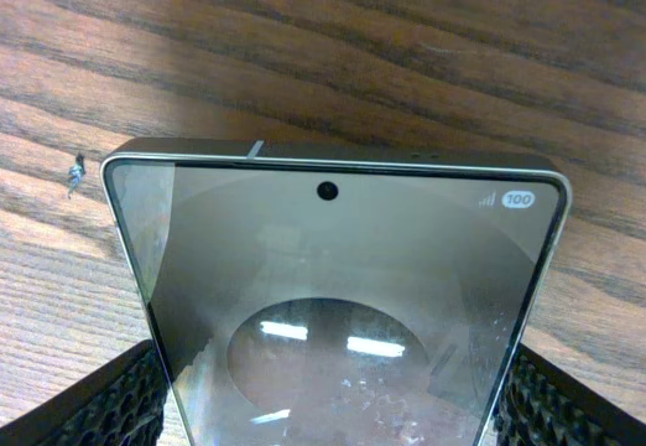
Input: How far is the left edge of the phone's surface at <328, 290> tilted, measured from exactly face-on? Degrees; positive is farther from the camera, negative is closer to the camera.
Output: 7
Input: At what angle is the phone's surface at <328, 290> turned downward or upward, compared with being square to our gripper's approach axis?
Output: 1 deg down.
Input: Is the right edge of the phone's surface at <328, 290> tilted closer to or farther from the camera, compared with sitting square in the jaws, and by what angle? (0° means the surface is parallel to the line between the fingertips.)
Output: 4 deg closer.
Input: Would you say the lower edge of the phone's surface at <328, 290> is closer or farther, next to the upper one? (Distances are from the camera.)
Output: Farther.
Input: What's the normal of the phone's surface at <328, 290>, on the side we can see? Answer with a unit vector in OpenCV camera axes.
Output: x=-0.11, y=0.45, z=-0.89
